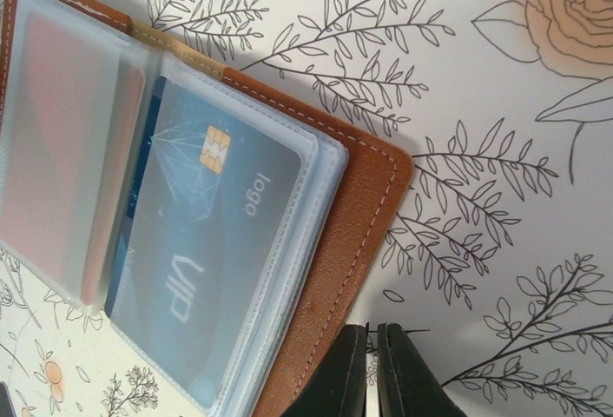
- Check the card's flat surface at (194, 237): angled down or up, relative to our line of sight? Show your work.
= Normal (right, down, forward): x=-0.51, y=0.15, z=-0.85
Result: Down
